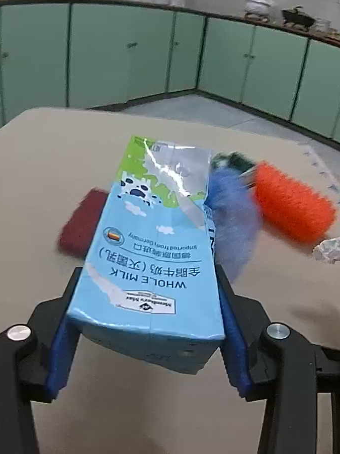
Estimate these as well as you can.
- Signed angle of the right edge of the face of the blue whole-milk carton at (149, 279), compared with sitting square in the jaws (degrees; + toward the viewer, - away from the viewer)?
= -8
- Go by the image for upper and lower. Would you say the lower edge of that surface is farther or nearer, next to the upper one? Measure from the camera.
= Nearer.
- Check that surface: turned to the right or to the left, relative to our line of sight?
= Right.
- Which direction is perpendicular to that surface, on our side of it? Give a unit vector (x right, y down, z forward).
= x=0.20, y=-0.76, z=-0.61
